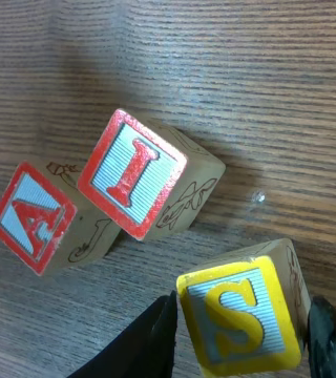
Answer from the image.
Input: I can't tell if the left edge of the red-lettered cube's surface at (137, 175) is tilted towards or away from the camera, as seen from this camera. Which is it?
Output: Away.
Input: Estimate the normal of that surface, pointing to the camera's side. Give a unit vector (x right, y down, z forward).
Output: [-0.51, 0.00, -0.86]
